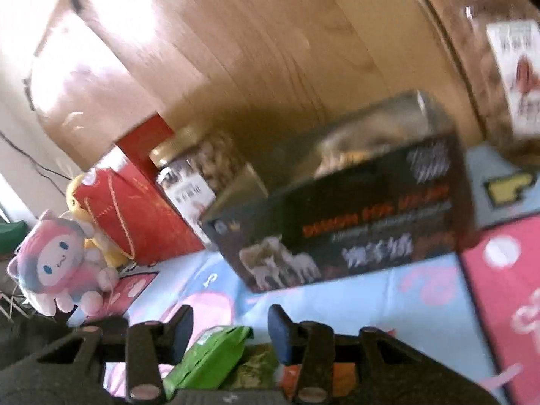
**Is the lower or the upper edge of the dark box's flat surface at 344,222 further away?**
Lower.

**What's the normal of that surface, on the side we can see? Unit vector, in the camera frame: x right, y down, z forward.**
x=-0.29, y=0.51, z=-0.81

